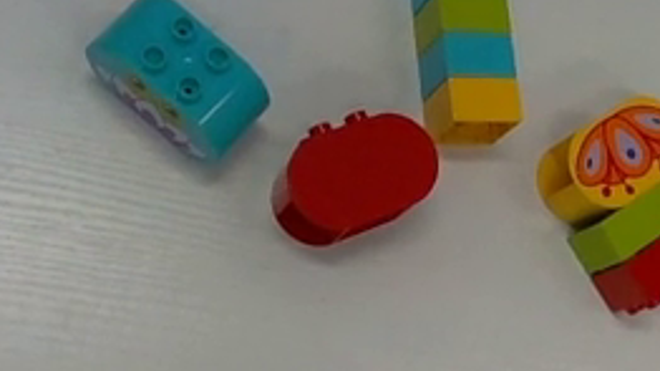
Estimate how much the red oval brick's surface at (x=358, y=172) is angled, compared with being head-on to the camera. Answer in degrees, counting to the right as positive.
15
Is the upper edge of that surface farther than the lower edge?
Yes.
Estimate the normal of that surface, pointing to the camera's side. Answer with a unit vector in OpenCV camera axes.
x=0.23, y=-0.25, z=-0.94
